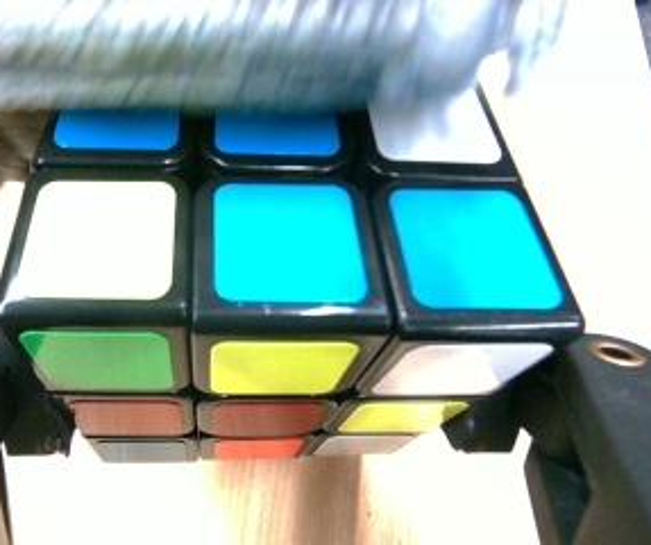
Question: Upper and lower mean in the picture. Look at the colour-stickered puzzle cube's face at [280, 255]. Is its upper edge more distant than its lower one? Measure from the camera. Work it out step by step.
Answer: Normal (right, down, forward): [0.23, -0.52, -0.83]
Result: yes

